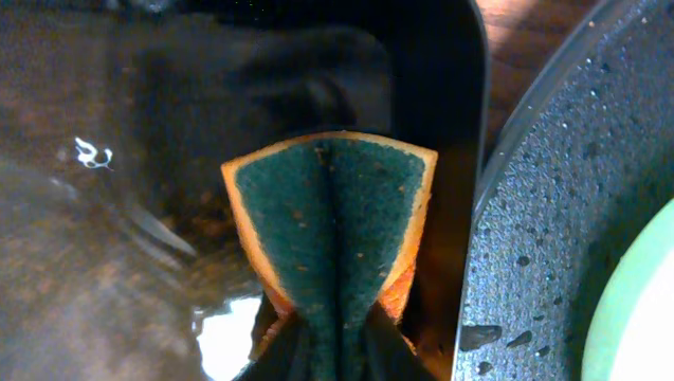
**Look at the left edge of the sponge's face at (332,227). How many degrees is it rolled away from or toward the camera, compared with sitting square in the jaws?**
1° away from the camera

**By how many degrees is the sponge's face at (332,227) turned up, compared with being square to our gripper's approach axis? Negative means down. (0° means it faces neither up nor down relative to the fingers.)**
31

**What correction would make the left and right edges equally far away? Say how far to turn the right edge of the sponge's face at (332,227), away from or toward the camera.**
turn it 2° away from the camera

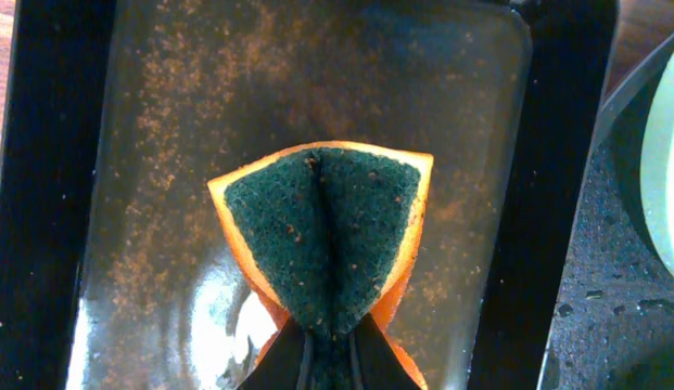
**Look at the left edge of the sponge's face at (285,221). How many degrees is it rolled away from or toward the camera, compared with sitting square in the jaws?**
2° away from the camera

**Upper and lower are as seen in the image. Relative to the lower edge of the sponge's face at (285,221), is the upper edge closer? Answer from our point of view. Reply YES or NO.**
NO

